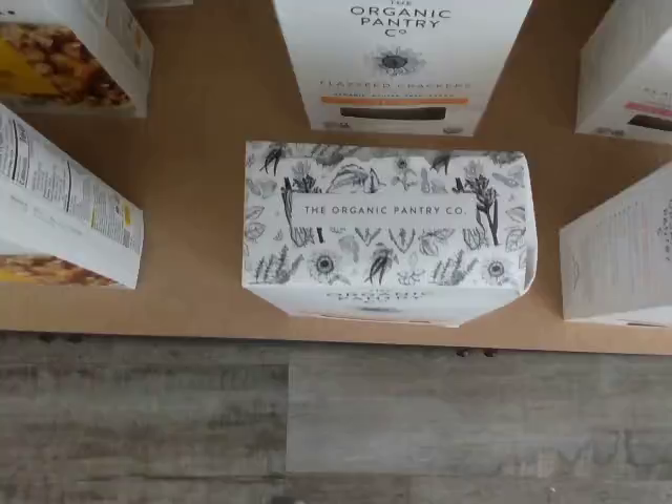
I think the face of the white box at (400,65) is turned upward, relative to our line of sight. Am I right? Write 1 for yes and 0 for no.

0

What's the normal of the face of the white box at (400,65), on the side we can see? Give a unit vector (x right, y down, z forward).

[-0.04, 0.98, -0.18]

